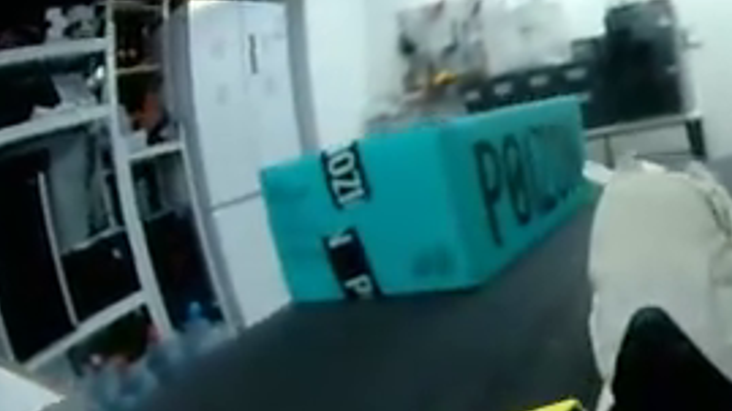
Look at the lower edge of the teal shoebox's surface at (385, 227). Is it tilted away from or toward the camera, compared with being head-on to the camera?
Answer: away from the camera
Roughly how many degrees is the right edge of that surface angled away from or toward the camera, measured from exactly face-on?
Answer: 37° toward the camera
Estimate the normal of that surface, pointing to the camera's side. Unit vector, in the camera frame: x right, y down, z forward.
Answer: [-0.61, 0.25, -0.75]
